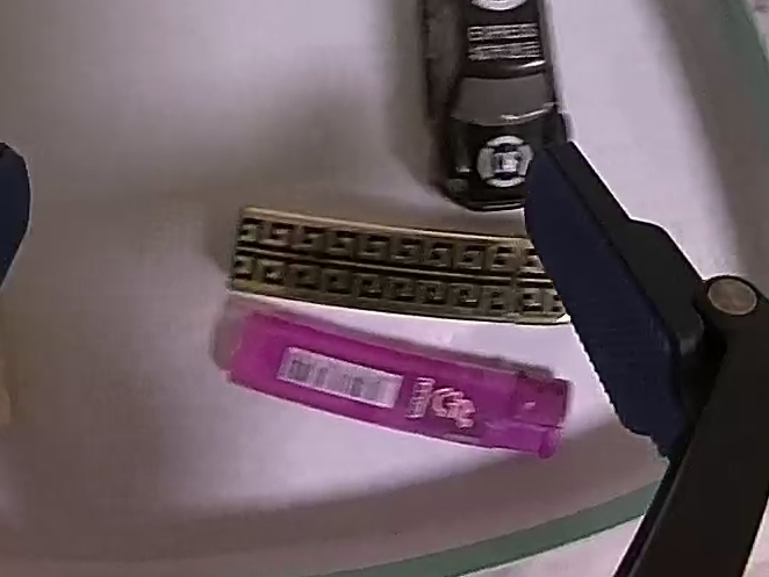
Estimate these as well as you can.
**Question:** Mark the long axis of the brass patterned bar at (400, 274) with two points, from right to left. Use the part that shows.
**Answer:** (571, 293) and (231, 244)

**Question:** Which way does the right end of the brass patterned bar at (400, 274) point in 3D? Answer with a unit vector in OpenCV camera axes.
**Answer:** [0.99, 0.17, 0.01]

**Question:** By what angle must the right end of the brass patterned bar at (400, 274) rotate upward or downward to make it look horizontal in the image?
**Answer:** turn it 8° upward

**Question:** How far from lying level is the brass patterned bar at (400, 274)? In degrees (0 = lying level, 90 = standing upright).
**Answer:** 0°

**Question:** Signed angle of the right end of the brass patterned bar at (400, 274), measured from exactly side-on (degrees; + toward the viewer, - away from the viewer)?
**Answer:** -2

